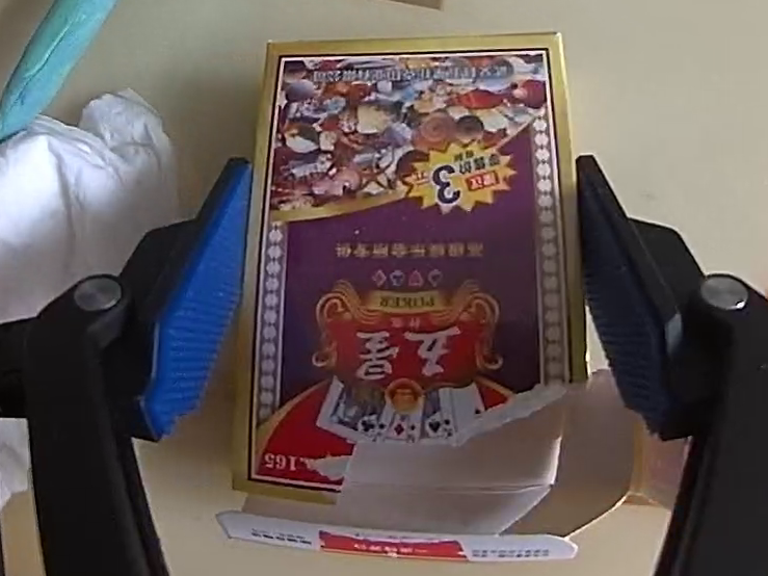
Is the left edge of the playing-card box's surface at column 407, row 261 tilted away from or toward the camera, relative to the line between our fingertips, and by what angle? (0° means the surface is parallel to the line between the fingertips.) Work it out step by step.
Normal (right, down, forward): x=-0.14, y=-0.17, z=-0.98
Line between the fingertips: x=1.00, y=0.01, z=-0.04
Result: 6° away from the camera
